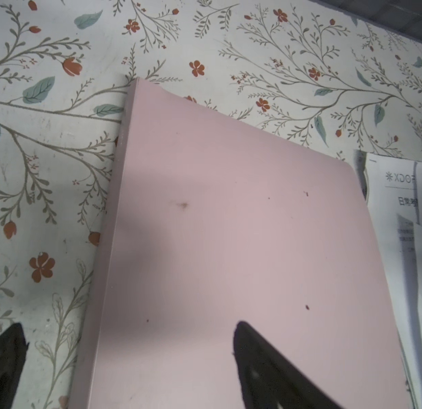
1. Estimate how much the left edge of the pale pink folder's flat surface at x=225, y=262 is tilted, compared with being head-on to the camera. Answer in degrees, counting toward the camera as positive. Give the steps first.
Normal (right, down, forward): [0.54, -0.24, -0.80]
Result: 36
